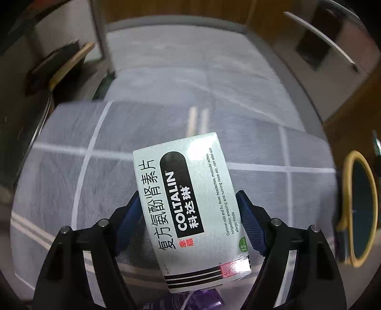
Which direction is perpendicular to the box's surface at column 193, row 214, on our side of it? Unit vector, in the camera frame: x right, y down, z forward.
[0.03, -0.35, -0.94]

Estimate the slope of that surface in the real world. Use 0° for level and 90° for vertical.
4°

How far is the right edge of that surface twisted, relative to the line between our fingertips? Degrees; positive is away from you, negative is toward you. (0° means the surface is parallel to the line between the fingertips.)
0

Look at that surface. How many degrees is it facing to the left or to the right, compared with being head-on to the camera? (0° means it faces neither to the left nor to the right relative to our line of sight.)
3° right

